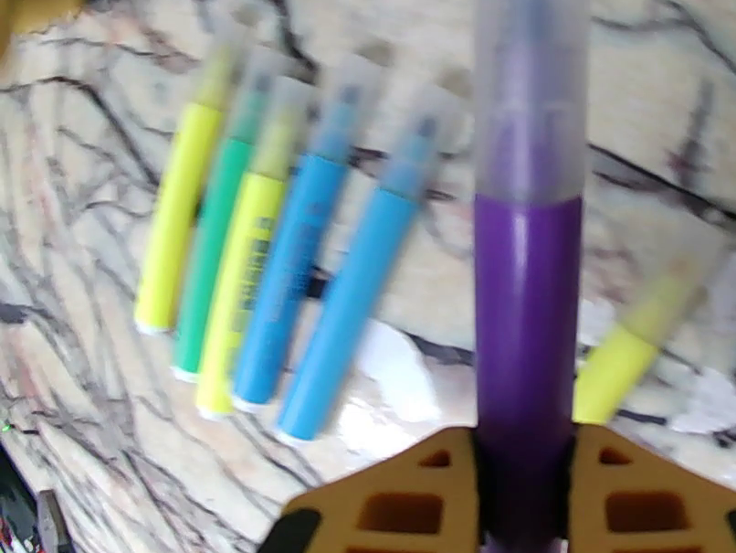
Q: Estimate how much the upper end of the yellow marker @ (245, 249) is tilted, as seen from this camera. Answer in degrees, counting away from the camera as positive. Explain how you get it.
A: Ends: upper (299, 81); lower (206, 417)
Axis, lower to upper (right, down, forward): (0.30, -0.94, -0.17)
Result: -12
